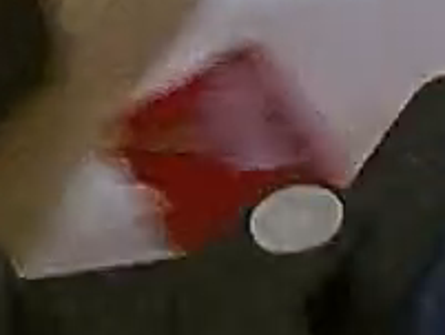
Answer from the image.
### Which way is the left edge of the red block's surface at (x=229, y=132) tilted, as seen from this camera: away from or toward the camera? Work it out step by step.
Normal (right, down, forward): (-0.48, -0.59, -0.65)
Result: Away from the camera

